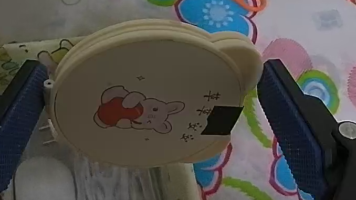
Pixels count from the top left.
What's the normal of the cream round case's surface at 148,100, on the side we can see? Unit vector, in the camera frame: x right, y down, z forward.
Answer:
[0.17, 0.67, -0.72]
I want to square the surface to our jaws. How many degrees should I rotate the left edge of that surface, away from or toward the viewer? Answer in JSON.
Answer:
{"turn": "away", "degrees": 6}
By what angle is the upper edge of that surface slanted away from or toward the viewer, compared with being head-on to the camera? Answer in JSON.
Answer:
{"direction": "toward", "degrees": 42}
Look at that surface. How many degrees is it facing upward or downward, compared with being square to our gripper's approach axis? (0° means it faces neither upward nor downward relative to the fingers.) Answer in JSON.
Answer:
{"direction": "down", "degrees": 6}
